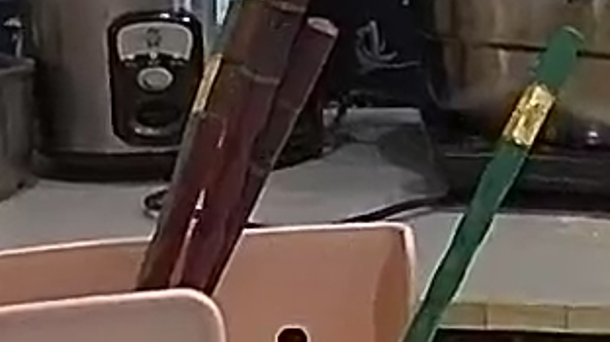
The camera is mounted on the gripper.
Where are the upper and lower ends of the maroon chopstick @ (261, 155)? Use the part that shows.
(331, 23) and (193, 290)
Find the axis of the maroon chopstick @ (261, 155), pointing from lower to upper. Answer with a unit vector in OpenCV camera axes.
(0.44, -0.85, -0.31)
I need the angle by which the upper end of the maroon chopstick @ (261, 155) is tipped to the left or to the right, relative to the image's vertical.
27° right
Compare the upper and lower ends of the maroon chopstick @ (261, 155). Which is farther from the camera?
Lower
